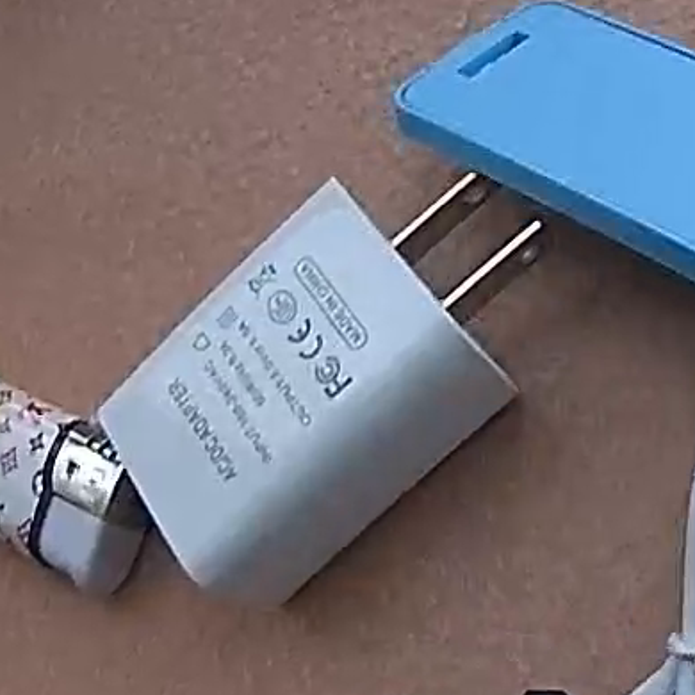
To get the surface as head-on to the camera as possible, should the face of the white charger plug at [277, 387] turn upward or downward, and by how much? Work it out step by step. Normal (right, down, forward): [-0.45, -0.34, -0.83]
Result: Turn it 21 degrees downward.
